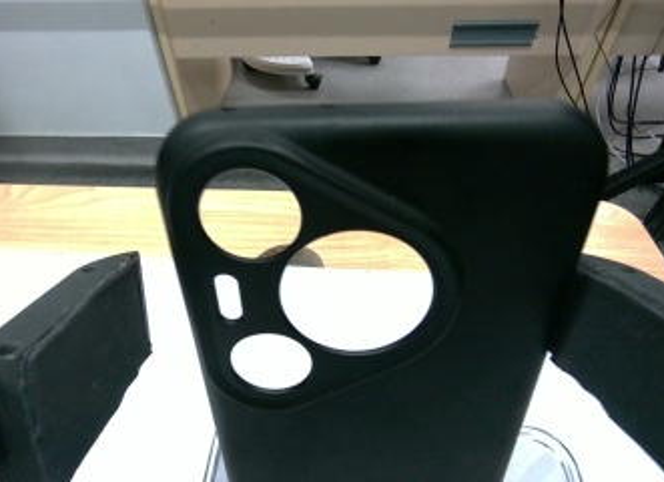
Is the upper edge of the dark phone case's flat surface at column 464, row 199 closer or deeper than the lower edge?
closer
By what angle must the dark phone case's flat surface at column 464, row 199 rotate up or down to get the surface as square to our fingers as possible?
turn it up by 12 deg
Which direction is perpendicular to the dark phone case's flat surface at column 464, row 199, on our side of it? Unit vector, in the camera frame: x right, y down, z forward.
(0.03, 0.49, -0.87)
